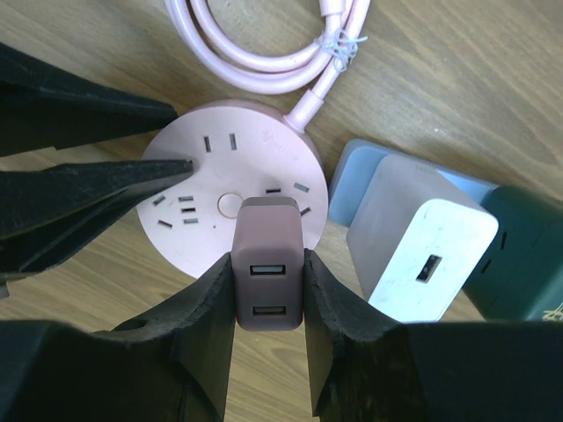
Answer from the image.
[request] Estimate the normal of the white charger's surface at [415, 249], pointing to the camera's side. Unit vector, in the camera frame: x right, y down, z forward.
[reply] [0.00, 0.39, -0.92]
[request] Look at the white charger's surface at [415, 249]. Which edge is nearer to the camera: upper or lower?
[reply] Upper
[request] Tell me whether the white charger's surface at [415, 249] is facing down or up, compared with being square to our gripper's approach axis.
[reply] Up
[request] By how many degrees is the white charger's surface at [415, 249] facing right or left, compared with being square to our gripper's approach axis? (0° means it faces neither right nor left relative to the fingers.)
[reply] 0°
